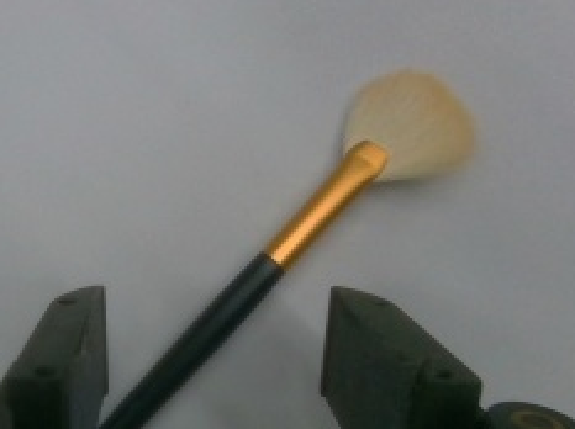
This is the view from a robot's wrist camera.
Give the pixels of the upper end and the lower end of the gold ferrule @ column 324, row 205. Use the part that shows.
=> column 380, row 146 and column 273, row 260
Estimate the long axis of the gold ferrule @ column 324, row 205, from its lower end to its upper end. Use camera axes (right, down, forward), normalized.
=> [0.65, -0.71, 0.27]
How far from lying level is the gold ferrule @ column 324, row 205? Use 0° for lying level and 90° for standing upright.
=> 1°.
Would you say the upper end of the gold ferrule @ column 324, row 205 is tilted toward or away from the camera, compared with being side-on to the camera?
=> Away from the camera.
